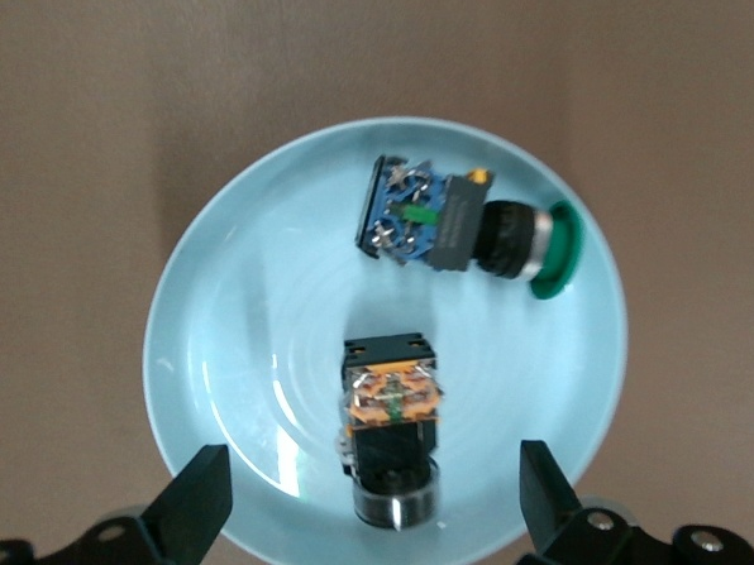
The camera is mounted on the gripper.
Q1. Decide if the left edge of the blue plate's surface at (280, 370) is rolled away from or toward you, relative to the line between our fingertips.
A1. toward

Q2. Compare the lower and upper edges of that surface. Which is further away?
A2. lower

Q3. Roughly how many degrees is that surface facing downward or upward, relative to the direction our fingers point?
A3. 6 deg down

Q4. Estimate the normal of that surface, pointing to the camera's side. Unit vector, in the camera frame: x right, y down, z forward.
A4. x=0.12, y=0.21, z=-0.97

